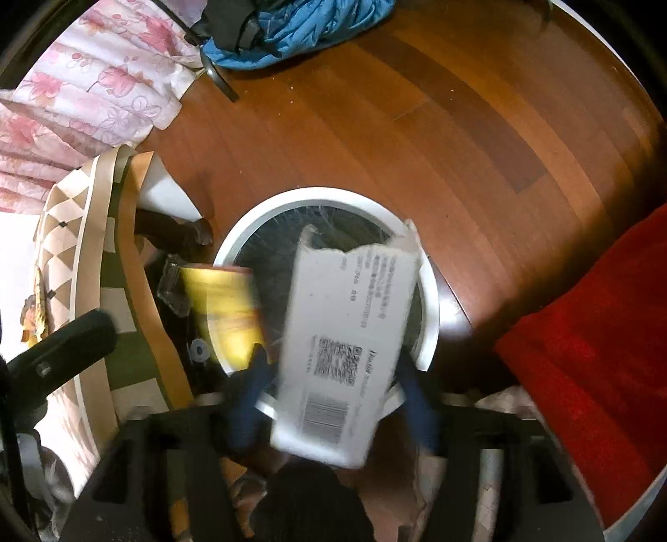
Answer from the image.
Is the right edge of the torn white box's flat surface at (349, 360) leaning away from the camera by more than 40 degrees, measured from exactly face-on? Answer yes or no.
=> no
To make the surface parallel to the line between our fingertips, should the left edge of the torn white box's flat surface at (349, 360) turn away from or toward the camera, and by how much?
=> turn it 20 degrees toward the camera
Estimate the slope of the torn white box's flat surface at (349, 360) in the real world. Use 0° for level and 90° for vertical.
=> 10 degrees
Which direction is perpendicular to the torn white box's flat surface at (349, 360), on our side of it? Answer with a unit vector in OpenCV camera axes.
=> (-0.34, -0.22, -0.92)
